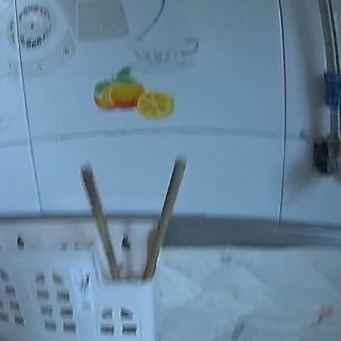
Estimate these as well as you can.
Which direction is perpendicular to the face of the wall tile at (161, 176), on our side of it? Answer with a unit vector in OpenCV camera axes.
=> x=-0.14, y=0.21, z=-0.97
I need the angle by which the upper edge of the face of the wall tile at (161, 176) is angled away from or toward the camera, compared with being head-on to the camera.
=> 14° toward.
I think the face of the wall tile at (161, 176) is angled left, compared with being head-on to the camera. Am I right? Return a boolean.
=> True
